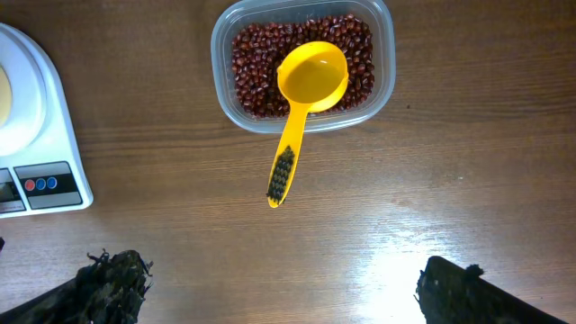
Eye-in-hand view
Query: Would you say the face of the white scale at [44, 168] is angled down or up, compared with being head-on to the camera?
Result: down
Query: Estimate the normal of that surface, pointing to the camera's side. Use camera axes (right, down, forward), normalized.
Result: [-0.02, 0.28, -0.96]
